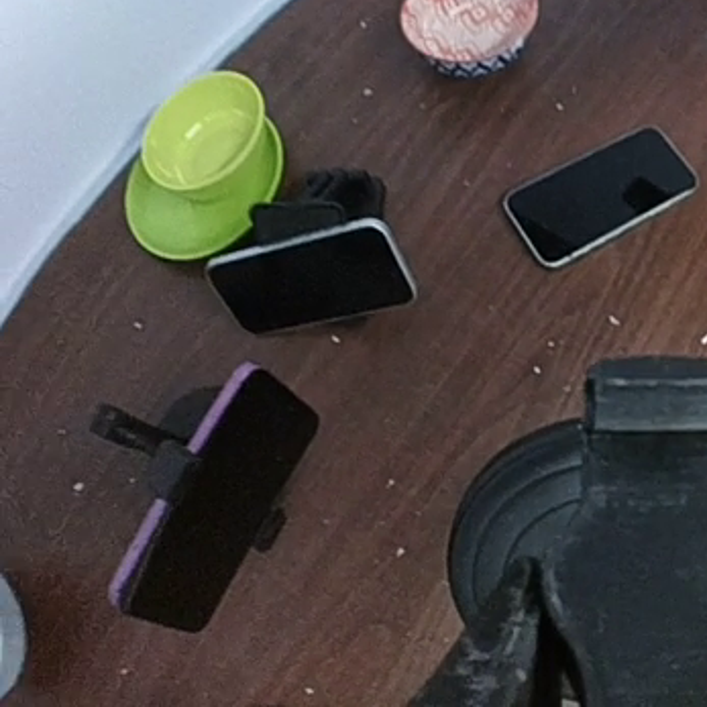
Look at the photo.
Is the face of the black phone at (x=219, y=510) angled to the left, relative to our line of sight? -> No
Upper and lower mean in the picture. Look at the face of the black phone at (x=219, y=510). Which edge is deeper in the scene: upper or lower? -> The lower edge
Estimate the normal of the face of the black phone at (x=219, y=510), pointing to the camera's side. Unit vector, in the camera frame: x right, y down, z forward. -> (0.70, 0.32, -0.64)
